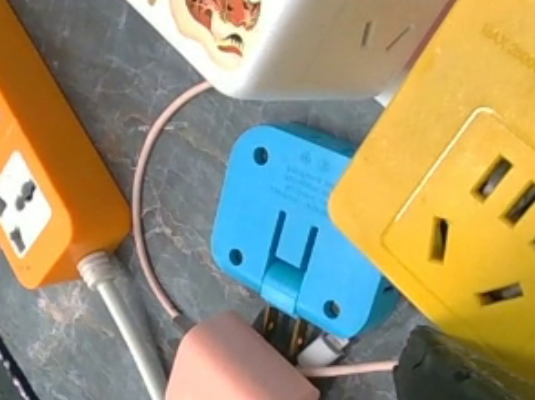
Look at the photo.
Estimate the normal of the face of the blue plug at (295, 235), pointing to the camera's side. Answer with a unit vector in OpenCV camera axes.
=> x=-0.61, y=0.10, z=-0.79
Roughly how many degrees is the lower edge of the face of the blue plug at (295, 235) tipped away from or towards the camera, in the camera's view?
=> 10° away from the camera
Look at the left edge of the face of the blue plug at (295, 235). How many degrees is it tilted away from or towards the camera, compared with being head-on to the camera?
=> 36° away from the camera
